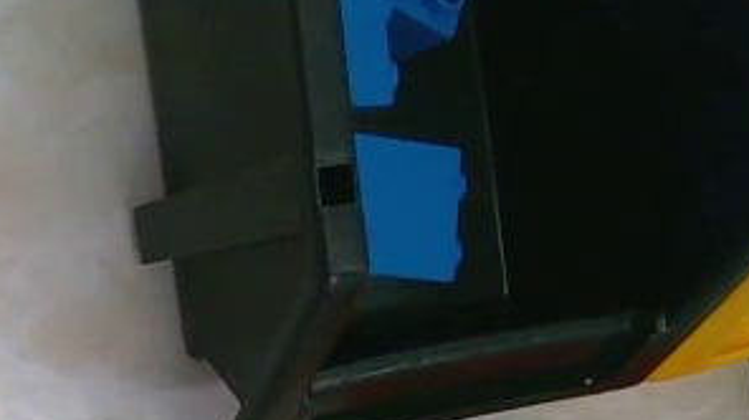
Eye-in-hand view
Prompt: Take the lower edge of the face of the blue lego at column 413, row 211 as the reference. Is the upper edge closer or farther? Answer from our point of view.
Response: farther

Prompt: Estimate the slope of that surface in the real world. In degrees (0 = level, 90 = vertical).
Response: 1 degree

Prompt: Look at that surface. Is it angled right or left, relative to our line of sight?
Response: right

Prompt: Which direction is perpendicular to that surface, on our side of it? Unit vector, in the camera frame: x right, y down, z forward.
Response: [0.60, -0.14, -0.79]

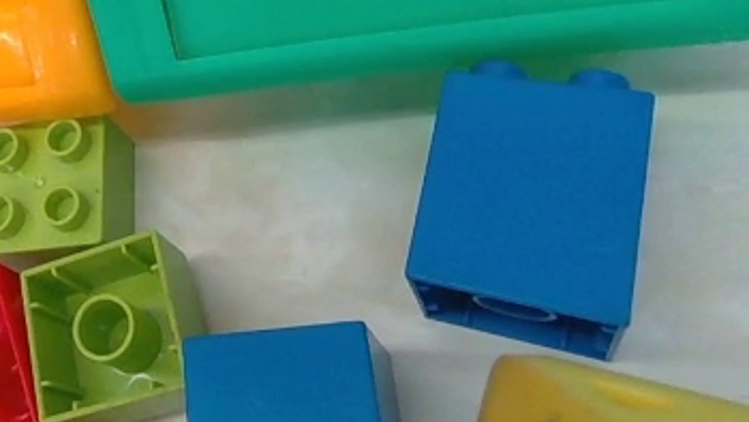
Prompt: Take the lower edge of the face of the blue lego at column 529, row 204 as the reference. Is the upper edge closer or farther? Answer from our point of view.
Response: farther

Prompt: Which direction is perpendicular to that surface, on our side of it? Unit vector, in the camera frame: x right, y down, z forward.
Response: [-0.13, -0.28, -0.95]

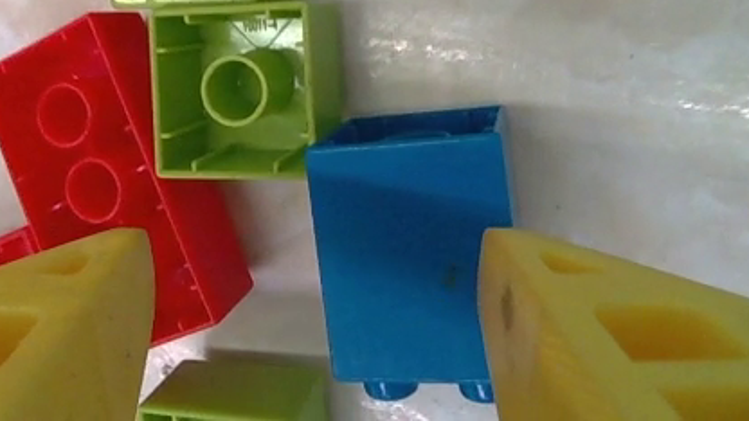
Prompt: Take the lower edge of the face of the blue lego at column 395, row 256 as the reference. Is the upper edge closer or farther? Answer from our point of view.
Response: closer

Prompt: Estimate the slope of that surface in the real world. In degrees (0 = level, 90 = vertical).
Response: 5 degrees

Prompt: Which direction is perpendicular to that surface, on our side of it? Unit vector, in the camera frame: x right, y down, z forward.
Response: [-0.20, 0.35, -0.92]

